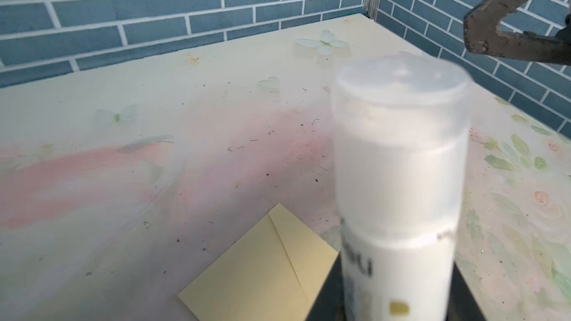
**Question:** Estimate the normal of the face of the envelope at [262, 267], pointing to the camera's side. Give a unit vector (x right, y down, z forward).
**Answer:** x=0.00, y=-0.65, z=-0.76

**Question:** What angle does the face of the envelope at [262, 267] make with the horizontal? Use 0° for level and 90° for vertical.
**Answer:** 1°.

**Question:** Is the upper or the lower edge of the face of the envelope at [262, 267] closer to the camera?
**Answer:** The lower edge.

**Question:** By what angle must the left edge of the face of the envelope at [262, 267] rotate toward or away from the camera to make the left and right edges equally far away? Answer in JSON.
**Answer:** {"turn": "toward", "degrees": 4}

